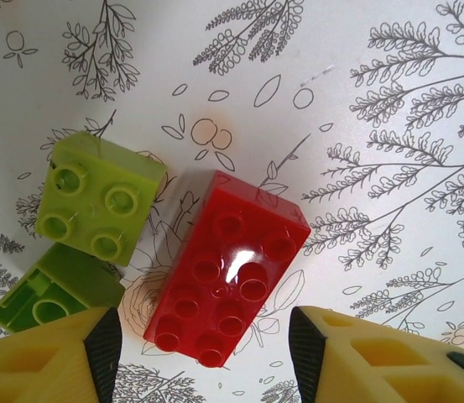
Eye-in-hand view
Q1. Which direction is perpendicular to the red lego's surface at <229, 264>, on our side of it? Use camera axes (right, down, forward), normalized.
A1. x=0.01, y=0.37, z=-0.93

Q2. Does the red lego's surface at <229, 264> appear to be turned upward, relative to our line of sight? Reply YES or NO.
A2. NO

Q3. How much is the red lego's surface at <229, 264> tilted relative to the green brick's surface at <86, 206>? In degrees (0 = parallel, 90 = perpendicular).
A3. 2°.

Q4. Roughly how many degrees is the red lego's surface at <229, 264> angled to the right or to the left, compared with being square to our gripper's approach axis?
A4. Left by 5°.

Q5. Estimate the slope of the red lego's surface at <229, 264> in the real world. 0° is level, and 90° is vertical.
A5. 1°.

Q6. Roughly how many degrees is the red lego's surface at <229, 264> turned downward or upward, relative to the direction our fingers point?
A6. Up by 4°.

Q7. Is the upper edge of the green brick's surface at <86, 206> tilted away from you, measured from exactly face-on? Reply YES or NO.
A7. NO

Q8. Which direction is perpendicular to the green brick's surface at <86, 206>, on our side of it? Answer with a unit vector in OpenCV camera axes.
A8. x=0.04, y=0.36, z=-0.93

